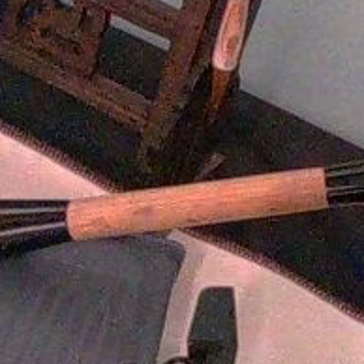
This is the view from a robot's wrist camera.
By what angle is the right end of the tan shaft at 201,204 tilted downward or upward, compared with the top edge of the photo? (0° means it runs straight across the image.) Upward by 8 deg
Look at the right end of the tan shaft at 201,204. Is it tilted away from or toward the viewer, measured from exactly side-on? Toward the viewer
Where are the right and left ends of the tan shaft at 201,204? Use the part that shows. 325,187 and 67,222
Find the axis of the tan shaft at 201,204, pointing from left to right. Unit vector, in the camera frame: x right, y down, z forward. (0.97, -0.12, -0.22)
